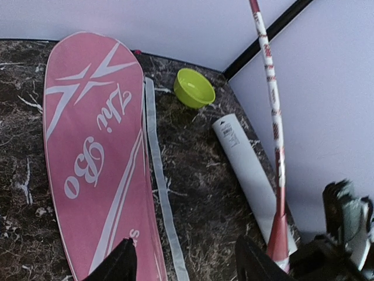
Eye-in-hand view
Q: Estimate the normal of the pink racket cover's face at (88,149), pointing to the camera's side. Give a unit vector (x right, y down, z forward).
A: (0.55, -0.49, -0.68)
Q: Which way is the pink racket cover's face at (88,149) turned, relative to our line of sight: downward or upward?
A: Up
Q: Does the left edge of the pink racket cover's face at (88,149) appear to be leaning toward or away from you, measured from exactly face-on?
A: Toward
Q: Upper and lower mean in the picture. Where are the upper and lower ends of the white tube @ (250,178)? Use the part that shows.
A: (223,116) and (274,240)
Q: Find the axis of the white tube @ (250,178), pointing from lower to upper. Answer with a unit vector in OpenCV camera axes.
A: (-0.36, -0.90, 0.26)
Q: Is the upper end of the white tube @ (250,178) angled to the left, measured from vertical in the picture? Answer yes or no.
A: Yes
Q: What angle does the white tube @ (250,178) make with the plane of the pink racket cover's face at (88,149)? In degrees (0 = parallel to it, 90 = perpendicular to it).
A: 4 degrees
